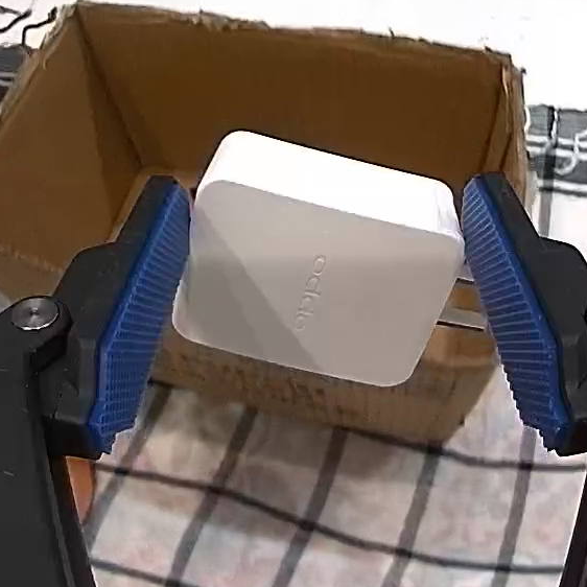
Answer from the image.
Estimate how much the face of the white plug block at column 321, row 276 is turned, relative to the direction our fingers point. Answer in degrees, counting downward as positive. 1
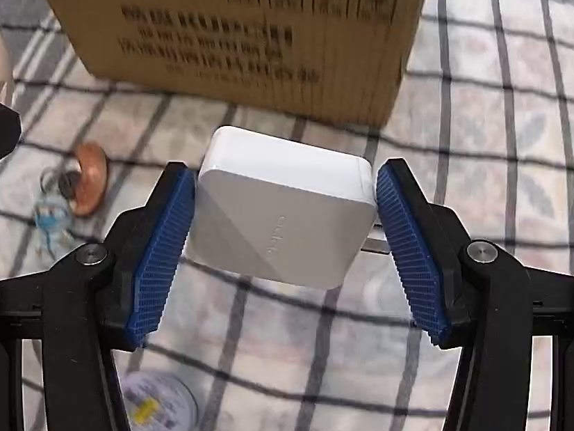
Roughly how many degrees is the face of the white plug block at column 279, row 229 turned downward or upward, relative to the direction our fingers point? 9 deg down
